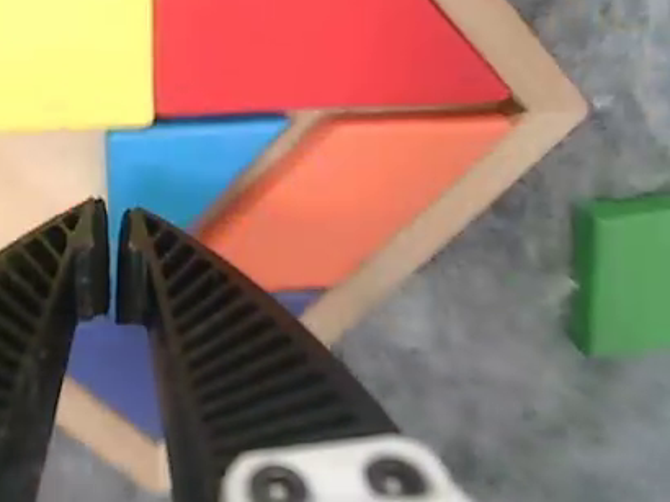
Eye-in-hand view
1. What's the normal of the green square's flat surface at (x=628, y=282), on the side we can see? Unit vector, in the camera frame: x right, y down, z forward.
x=0.32, y=0.45, z=-0.83
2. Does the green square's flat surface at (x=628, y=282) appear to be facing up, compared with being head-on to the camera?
No
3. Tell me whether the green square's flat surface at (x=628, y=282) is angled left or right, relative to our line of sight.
Right
